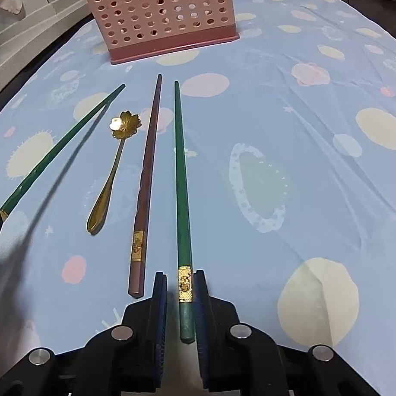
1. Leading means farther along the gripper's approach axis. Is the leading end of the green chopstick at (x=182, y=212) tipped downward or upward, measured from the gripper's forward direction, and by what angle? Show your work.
Ends: upper (x=176, y=81); lower (x=187, y=343)
Axis, lower to upper (right, down, forward): [-0.07, -0.79, 0.61]
Fingers: [-0.08, -0.19, 0.98]
Result: 41° up.
